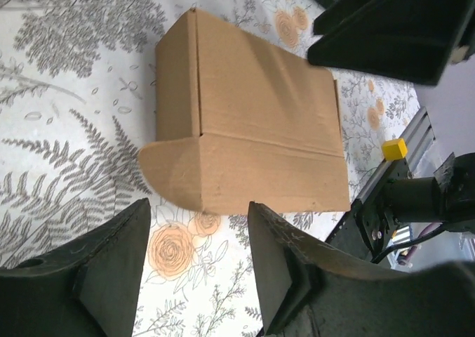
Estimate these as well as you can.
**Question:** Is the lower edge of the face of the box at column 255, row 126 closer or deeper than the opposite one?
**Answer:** Closer

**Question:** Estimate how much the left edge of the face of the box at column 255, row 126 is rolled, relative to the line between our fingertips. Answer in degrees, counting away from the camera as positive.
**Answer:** -37

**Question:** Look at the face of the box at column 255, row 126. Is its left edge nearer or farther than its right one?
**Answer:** Nearer

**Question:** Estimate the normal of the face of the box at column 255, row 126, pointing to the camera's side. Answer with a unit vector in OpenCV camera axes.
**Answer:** x=0.69, y=-0.17, z=-0.71

